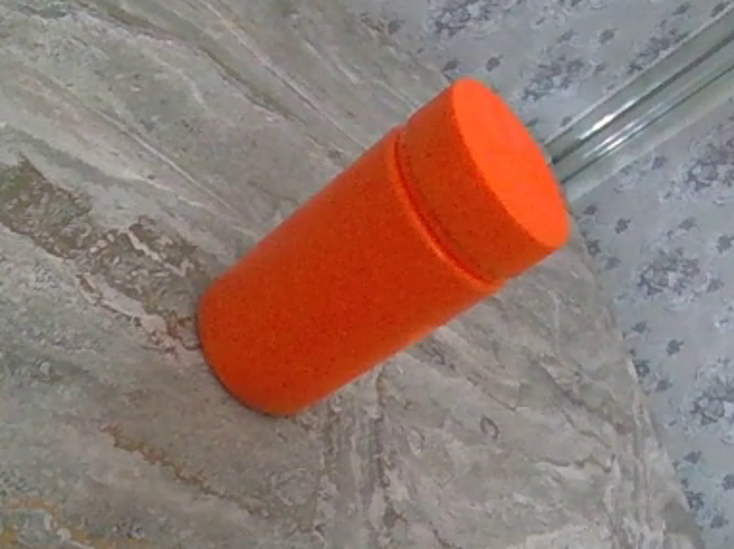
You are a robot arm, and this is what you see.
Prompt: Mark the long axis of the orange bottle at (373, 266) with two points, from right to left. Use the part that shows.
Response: (535, 142) and (223, 383)

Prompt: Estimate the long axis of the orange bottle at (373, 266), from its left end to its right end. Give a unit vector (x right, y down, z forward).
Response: [0.69, -0.52, -0.49]

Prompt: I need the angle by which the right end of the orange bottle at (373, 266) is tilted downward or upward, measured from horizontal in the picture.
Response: 38° upward

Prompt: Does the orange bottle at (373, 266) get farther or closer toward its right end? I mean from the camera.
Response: closer

